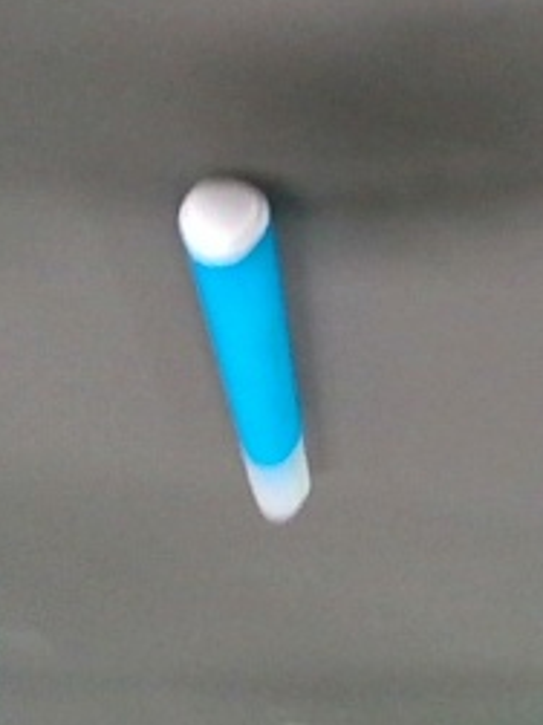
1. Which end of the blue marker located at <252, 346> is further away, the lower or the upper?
Lower
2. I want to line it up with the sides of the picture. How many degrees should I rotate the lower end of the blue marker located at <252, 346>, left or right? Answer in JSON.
{"turn": "left", "degrees": 12}
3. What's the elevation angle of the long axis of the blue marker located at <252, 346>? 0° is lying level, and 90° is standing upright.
0°
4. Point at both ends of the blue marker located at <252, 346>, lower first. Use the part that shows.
<290, 519> and <216, 178>
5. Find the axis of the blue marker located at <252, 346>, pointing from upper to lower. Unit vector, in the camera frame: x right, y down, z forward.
x=0.09, y=0.46, z=0.88
